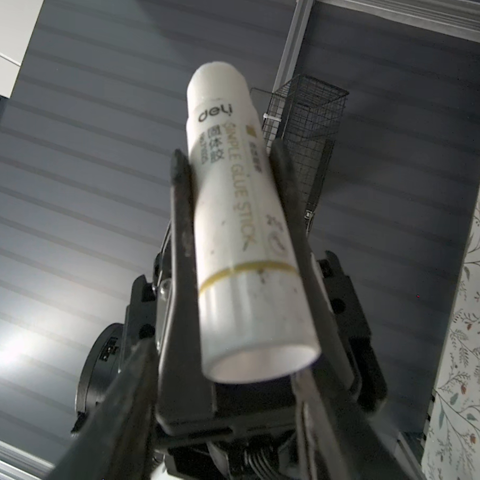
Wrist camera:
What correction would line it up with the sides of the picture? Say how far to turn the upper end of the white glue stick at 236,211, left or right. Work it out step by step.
Ends: upper 213,62; lower 261,381
Result: turn it right by 9 deg
